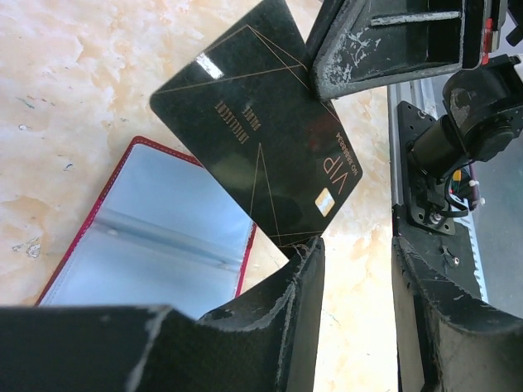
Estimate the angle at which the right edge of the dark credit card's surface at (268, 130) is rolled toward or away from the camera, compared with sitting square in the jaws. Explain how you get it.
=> Normal (right, down, forward): (0.60, 0.19, -0.78)
Line between the fingertips: (0.97, 0.00, -0.26)
Result: away by 51 degrees
